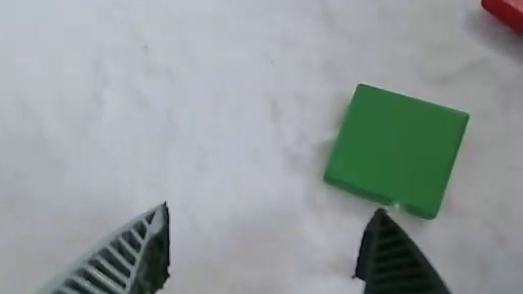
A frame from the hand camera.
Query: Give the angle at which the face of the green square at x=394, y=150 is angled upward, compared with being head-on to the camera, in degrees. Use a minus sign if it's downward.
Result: 16
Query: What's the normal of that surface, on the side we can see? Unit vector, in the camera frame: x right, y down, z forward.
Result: [-0.17, -0.29, -0.94]
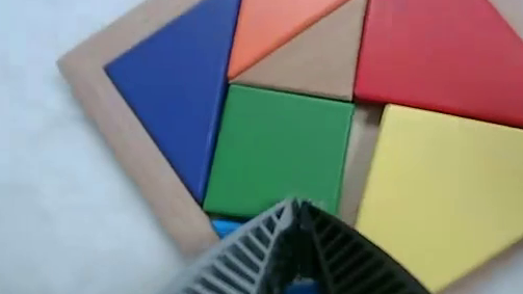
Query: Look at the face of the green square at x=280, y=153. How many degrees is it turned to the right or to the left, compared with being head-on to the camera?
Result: 8 degrees to the left.
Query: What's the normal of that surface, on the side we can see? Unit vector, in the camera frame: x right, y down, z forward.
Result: [-0.17, -0.13, -0.98]
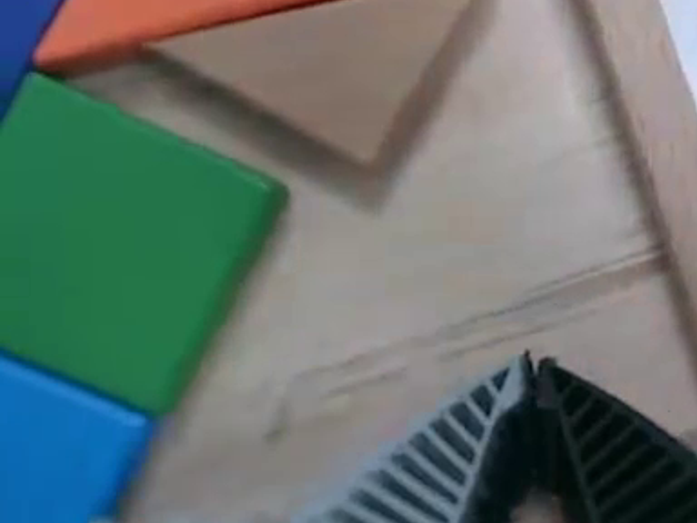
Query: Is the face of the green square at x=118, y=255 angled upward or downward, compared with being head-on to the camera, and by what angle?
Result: 2 degrees downward.
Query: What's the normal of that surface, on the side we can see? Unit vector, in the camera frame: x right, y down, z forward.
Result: [-0.19, 0.03, -0.98]
